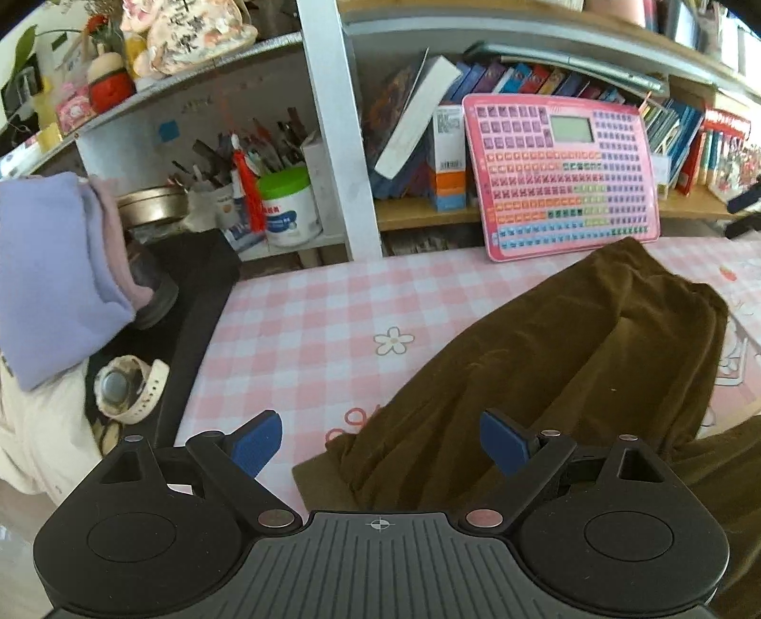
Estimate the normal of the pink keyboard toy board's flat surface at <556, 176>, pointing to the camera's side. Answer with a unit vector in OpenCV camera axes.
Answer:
(0.07, 0.22, -0.97)
